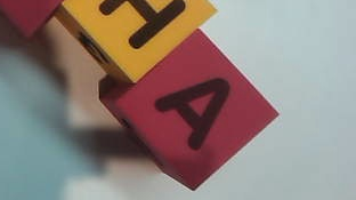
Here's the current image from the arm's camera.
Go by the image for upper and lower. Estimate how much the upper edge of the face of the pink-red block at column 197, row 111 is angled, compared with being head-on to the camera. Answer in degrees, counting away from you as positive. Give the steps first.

Normal (right, down, forward): x=0.29, y=0.02, z=-0.96
Result: -3

